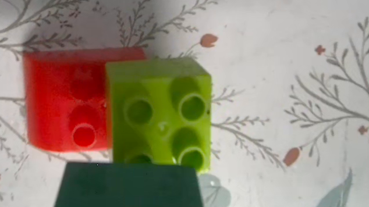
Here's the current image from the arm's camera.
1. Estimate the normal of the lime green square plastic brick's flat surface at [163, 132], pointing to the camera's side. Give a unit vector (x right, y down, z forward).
[0.24, 0.33, -0.91]
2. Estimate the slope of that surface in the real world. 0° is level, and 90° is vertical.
1 degree.
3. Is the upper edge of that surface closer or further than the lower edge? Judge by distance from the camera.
Closer.
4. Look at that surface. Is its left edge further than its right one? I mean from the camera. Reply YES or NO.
NO
